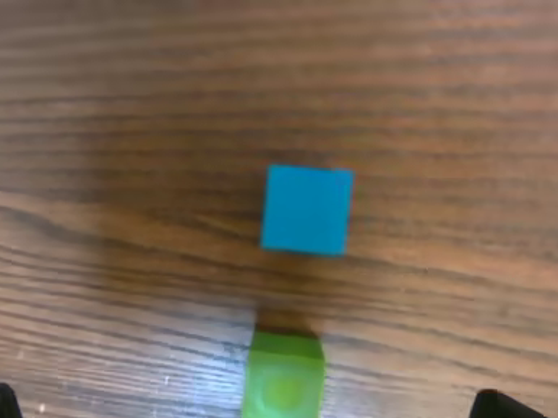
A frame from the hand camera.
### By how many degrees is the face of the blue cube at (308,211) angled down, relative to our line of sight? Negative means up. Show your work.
Normal (right, down, forward): x=-0.07, y=-0.02, z=-1.00
Result: -1

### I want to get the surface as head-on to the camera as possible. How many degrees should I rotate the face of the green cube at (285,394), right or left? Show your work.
Normal (right, down, forward): x=0.00, y=-0.03, z=-1.00
Result: Turn it 1° left

